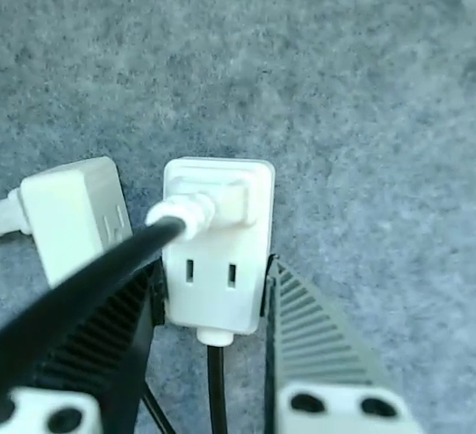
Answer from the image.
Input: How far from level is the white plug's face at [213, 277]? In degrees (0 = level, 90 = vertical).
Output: 5°
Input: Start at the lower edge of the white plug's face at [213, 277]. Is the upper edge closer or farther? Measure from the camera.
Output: closer
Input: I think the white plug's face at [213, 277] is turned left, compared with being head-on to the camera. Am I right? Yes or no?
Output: yes
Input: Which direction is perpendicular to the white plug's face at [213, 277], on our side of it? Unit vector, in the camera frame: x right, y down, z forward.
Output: (-0.14, 0.22, -0.97)
